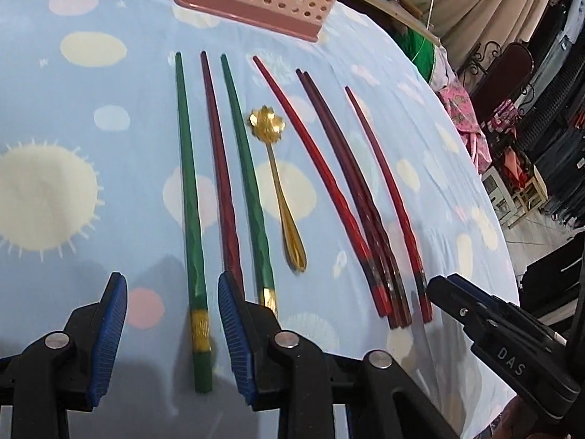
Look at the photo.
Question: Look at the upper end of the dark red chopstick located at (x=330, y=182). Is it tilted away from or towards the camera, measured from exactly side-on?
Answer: Away from the camera

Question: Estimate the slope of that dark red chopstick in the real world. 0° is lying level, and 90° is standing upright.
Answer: 1 degree

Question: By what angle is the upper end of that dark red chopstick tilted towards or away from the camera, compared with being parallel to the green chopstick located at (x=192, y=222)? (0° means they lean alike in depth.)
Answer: 9 degrees towards the camera

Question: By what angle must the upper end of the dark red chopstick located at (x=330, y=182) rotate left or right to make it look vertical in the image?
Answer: Turn it 27 degrees right

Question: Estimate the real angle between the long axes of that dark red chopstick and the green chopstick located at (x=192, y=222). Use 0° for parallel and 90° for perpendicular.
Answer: 12 degrees

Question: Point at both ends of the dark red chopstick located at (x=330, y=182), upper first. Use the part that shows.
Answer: (x=253, y=56) and (x=387, y=318)

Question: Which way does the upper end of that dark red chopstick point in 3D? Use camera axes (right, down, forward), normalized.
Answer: x=-0.39, y=-0.88, z=0.28

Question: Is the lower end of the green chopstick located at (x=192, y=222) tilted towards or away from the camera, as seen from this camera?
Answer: Towards the camera

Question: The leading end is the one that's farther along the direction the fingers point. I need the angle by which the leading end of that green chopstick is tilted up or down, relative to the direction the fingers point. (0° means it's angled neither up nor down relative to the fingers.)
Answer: 43 degrees up

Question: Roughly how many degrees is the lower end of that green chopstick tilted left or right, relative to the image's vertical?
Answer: 4 degrees right

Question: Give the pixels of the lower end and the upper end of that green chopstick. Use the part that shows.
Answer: (x=203, y=392) and (x=177, y=52)

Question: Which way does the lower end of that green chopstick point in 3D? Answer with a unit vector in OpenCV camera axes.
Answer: x=0.21, y=0.89, z=-0.40

